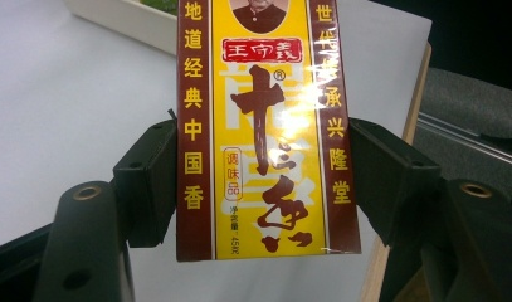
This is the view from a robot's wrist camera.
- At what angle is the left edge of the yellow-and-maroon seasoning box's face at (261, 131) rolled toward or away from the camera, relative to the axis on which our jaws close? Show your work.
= Normal (right, down, forward): [0.14, -0.18, -0.97]
Line between the fingertips: [1.00, 0.00, 0.04]
Result: Toward by 6 deg.
